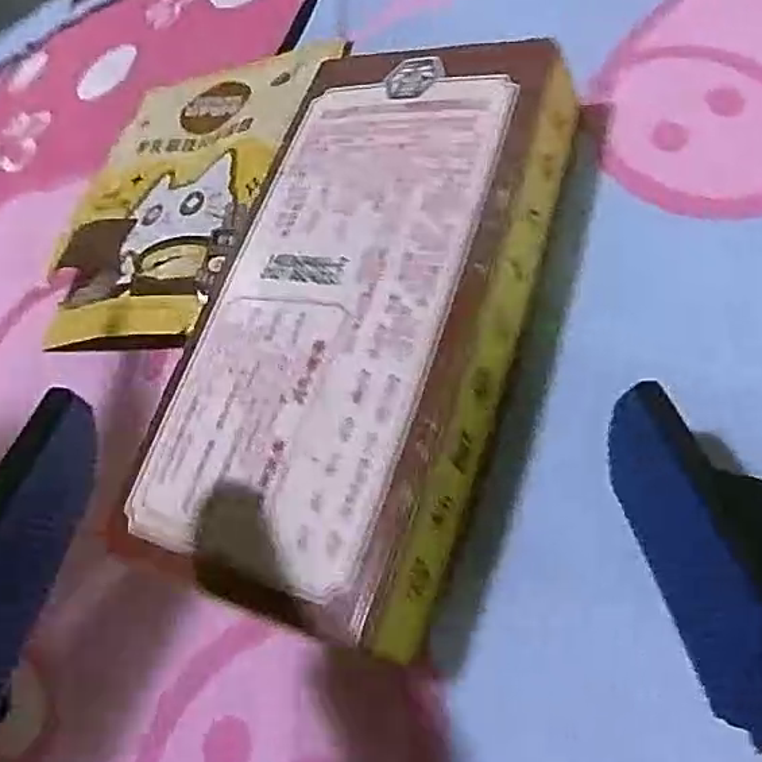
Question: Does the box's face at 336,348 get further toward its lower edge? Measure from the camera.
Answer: No.

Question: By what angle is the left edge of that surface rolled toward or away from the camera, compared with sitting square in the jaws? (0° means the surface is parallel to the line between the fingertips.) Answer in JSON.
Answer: {"direction": "away", "degrees": 28}

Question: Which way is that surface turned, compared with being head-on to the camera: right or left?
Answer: Left.

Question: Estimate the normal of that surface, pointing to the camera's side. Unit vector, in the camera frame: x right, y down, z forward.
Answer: (-0.44, -0.42, -0.80)

